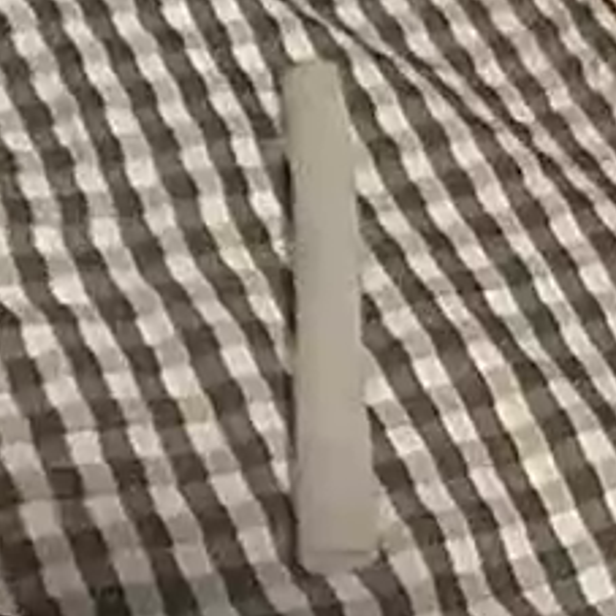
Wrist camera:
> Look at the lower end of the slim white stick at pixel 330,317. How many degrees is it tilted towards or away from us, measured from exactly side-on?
towards us by 41°
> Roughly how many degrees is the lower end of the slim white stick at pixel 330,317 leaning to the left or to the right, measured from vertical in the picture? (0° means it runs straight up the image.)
to the right by 2°
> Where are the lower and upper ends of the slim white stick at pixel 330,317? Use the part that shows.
335,573 and 312,60
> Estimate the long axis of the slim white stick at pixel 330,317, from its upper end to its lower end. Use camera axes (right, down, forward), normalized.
x=0.04, y=0.76, z=-0.65
